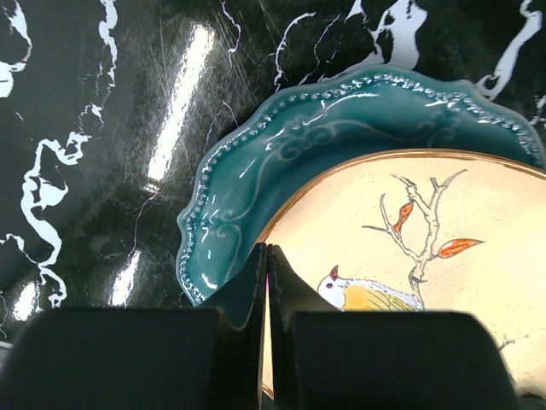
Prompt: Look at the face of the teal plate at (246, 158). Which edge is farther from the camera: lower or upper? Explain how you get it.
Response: Normal (right, down, forward): [0.12, 0.51, -0.85]
Result: Lower

